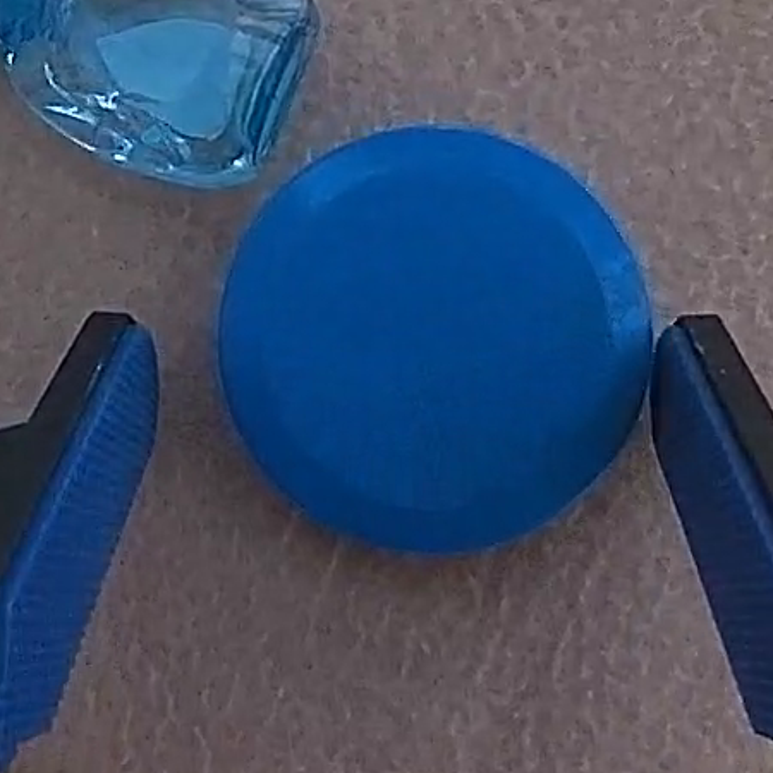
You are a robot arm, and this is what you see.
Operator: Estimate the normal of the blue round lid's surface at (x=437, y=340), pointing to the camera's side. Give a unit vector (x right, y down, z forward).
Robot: x=-0.03, y=0.08, z=-1.00
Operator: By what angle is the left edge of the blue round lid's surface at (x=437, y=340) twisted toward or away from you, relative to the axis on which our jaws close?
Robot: 1 deg away from me.
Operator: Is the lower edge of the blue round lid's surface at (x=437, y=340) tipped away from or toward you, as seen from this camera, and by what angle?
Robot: 2 deg away from me.
